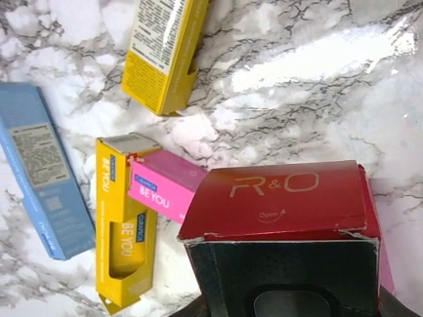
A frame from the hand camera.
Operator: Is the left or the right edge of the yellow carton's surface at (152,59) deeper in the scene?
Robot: Left
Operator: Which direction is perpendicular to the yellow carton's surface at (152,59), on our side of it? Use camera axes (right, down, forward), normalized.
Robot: [-0.58, 0.27, -0.77]
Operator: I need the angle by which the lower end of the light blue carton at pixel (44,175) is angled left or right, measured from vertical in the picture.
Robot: Right by 21 degrees
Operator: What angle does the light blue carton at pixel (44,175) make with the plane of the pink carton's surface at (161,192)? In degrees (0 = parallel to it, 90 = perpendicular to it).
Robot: 1 degree
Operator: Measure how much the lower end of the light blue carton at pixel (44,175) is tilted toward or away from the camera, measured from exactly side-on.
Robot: Away by 4 degrees
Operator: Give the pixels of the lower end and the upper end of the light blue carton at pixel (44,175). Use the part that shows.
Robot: (75,256) and (9,82)
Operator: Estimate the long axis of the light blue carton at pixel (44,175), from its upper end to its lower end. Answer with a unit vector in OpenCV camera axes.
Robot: [0.19, 0.98, 0.11]
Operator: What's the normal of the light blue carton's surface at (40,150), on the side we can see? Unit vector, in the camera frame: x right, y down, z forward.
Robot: [0.67, -0.03, -0.74]
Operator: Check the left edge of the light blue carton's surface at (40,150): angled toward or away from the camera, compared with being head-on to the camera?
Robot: Toward
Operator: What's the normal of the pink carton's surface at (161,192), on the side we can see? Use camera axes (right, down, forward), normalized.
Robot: [-0.60, 0.19, -0.78]
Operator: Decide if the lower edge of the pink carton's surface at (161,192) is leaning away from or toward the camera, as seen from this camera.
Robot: Away
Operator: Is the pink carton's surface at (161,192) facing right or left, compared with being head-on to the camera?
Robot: Left
